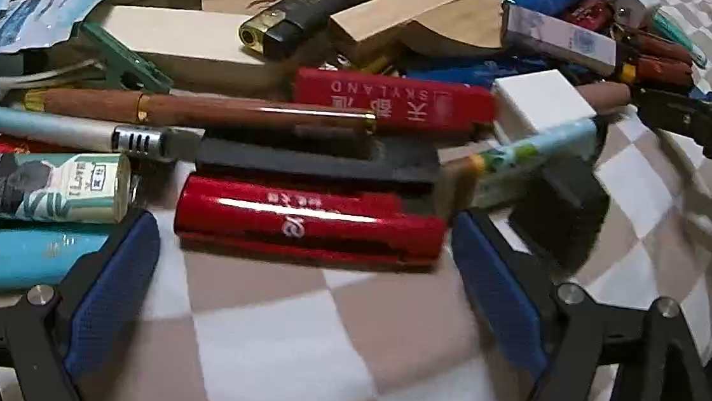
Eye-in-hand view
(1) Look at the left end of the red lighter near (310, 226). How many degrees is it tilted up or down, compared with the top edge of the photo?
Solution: 7 degrees up
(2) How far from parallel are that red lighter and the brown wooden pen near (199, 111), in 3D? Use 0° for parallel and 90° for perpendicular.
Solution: 5 degrees
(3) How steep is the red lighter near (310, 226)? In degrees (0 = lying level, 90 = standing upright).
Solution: 2 degrees
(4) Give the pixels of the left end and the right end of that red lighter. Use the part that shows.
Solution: (176, 205) and (444, 238)
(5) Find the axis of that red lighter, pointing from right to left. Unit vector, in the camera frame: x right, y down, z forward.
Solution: [-0.98, -0.11, -0.14]
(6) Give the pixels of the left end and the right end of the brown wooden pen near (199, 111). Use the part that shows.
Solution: (24, 99) and (376, 121)
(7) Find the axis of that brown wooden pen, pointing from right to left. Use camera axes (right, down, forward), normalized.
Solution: [-1.00, -0.05, -0.07]
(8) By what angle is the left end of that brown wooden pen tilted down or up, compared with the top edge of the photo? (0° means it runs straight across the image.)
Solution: 4 degrees up
